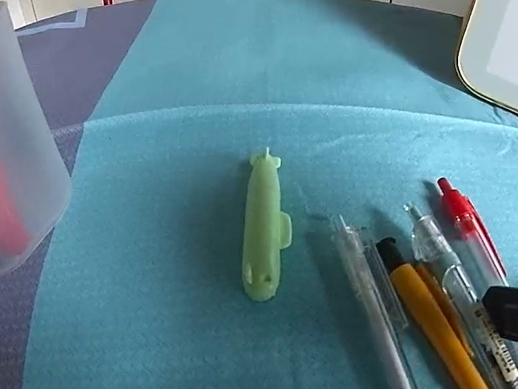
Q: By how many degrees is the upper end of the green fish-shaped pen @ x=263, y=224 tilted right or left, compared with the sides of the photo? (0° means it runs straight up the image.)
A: 1° right
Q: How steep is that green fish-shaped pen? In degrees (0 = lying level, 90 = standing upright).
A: 1°
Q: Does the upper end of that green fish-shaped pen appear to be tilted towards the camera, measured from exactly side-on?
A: no
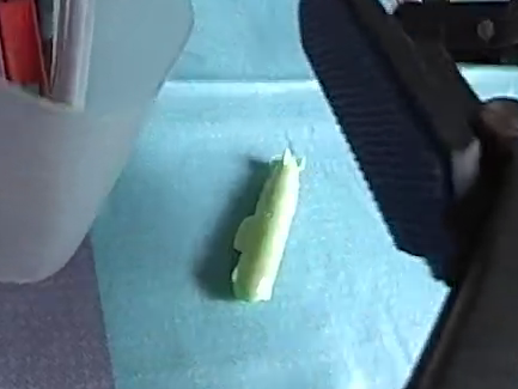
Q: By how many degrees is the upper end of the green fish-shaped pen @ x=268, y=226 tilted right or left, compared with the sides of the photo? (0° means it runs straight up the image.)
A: 17° right
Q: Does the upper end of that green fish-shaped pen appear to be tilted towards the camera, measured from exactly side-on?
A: no
